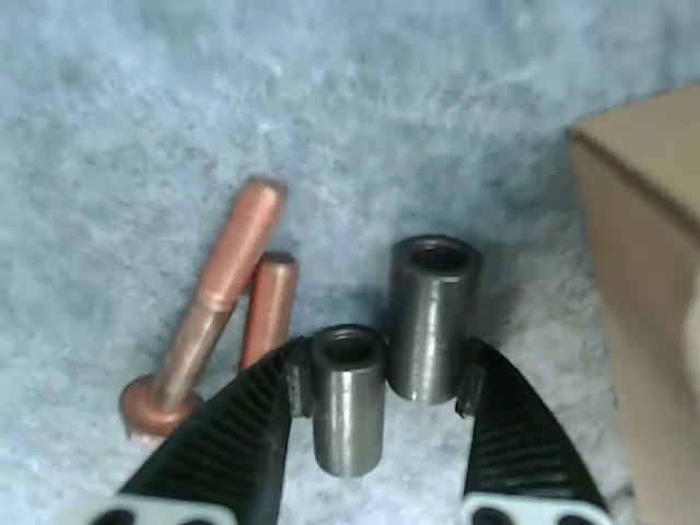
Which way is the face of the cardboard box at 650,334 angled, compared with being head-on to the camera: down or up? Down.
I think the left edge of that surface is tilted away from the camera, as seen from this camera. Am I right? Yes.
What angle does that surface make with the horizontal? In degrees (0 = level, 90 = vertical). 89°.
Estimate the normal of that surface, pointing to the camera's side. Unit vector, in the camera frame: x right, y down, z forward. [-0.93, 0.27, 0.26]
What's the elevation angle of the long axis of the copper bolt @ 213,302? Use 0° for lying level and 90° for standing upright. 4°.
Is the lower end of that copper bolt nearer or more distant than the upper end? More distant.
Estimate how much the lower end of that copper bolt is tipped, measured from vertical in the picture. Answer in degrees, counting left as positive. 27
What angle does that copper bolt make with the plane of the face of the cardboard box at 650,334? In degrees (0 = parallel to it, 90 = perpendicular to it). 50°.
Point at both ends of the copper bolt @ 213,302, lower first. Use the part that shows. 143,441 and 274,179
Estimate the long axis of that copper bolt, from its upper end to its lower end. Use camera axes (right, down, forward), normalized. [-0.48, 0.78, 0.41]
